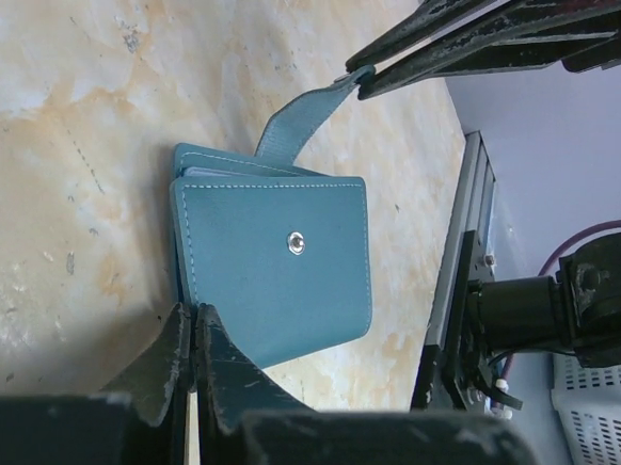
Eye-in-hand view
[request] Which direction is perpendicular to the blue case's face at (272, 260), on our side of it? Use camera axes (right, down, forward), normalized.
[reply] x=0.76, y=-0.07, z=-0.65
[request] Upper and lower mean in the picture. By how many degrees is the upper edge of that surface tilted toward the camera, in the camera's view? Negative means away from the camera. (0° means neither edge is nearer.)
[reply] -2
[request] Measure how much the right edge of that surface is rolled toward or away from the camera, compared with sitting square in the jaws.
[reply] 35 degrees away
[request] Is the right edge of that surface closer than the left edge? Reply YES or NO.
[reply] NO
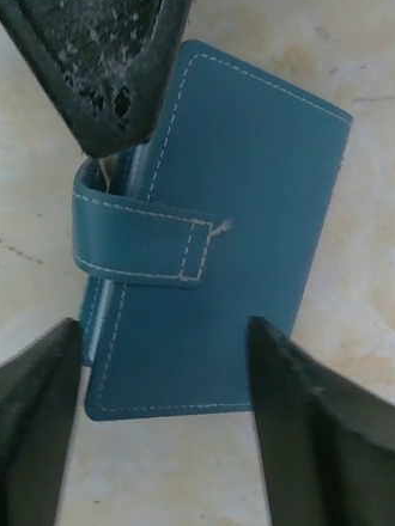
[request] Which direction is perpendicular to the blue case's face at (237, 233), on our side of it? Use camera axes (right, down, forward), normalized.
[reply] x=0.55, y=0.26, z=-0.80
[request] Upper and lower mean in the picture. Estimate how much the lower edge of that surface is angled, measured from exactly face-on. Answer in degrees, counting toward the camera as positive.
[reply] -15
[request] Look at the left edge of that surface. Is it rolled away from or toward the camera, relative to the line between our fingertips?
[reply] toward
